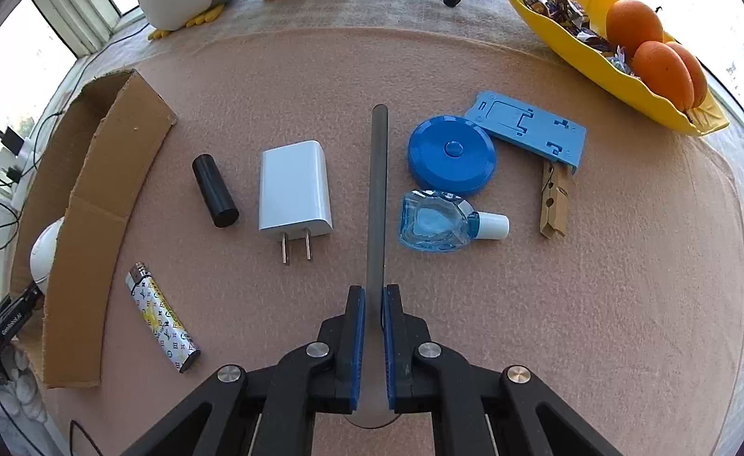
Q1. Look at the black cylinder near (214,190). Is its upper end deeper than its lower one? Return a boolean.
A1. true

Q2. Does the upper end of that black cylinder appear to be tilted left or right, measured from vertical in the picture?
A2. left

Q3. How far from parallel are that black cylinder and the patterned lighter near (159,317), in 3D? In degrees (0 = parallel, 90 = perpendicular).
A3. 16 deg

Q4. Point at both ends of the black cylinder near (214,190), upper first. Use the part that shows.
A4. (200,154) and (230,226)

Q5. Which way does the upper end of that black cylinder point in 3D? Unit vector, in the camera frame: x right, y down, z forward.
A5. (-0.58, -0.77, 0.26)

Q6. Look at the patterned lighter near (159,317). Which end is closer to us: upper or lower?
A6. lower

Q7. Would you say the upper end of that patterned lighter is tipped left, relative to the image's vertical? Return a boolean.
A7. true

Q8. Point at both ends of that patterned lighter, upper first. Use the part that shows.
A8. (131,266) and (192,366)

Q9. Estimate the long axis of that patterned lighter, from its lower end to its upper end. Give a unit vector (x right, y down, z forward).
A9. (-0.77, -0.58, 0.25)

